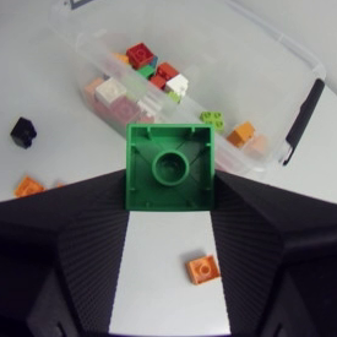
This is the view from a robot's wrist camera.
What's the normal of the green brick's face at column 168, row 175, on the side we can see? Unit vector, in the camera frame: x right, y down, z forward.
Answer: (0.06, -0.22, -0.97)
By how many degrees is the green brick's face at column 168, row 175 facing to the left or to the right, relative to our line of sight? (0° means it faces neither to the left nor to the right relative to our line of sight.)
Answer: 4° to the right.
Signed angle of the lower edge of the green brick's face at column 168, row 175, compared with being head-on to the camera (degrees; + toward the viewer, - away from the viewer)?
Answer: 11
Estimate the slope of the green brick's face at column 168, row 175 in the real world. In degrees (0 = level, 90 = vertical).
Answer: 12°.
